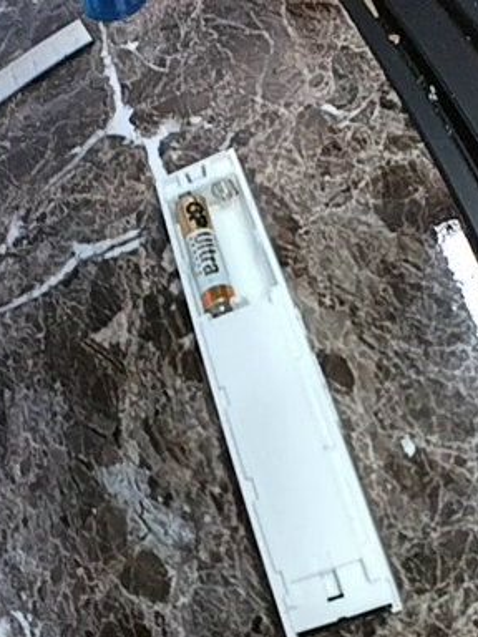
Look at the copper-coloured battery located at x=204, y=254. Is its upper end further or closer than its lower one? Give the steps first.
Ends: upper x=186, y=194; lower x=222, y=314
Axis, lower to upper (right, down, forward): (-0.27, -0.84, 0.48)
Result: Further
